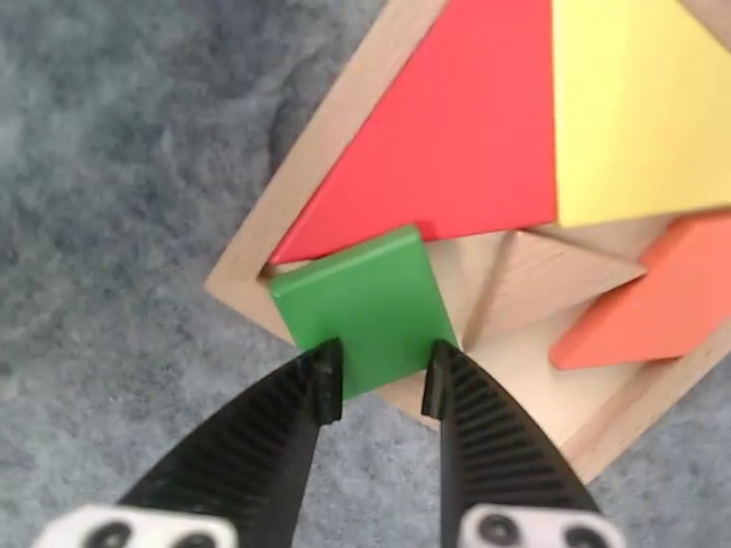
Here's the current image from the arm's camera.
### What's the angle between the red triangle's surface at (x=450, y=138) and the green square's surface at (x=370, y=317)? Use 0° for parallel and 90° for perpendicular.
3°

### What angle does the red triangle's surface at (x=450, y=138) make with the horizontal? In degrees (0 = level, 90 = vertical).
0°

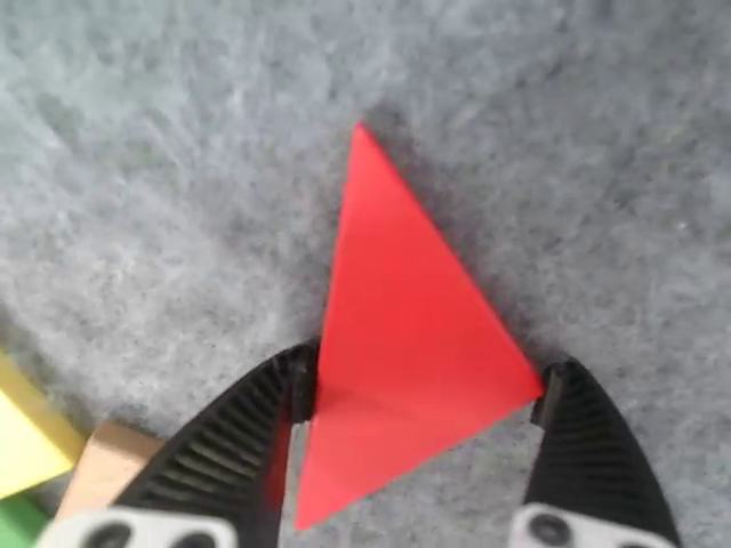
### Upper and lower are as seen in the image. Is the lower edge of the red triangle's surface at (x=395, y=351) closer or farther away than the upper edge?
farther away

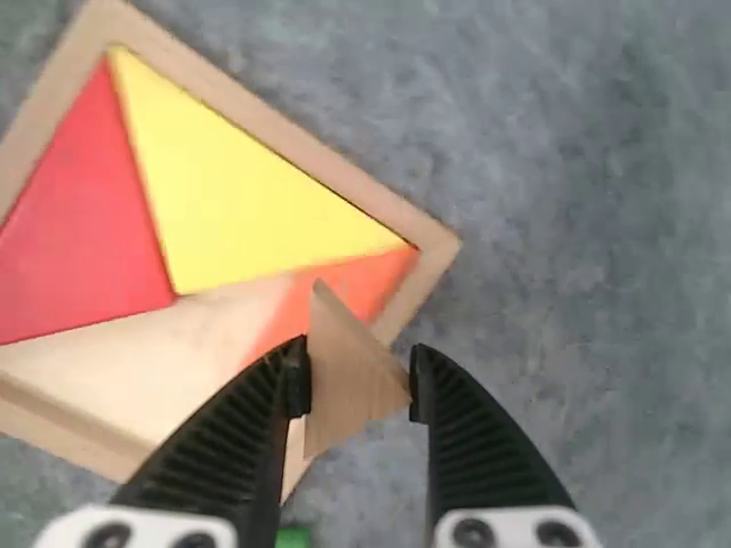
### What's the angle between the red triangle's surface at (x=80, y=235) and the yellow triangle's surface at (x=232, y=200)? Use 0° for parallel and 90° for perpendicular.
2°

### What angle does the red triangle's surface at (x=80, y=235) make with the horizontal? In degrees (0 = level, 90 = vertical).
1°

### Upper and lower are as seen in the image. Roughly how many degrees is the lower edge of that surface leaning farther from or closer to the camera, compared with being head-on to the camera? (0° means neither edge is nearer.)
farther by 7°

